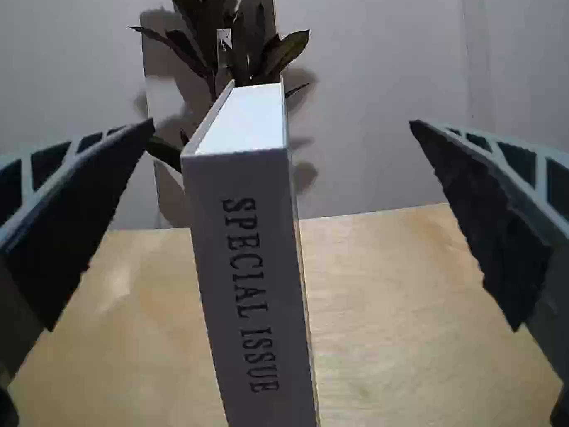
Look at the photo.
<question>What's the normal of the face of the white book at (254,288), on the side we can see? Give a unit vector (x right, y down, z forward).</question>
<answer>x=-0.02, y=0.45, z=-0.89</answer>
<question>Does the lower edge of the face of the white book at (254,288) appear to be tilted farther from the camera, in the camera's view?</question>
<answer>yes</answer>
